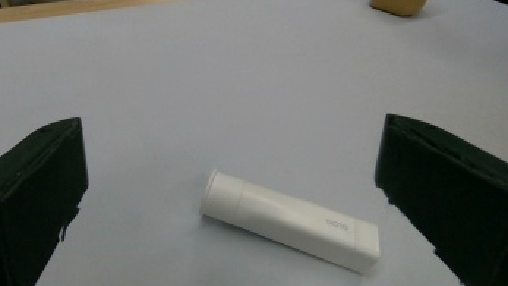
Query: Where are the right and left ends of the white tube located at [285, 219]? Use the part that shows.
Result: [379, 254] and [206, 190]
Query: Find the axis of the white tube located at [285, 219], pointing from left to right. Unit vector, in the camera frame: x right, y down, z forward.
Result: (0.94, 0.32, 0.06)
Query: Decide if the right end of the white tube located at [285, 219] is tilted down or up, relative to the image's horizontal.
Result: down
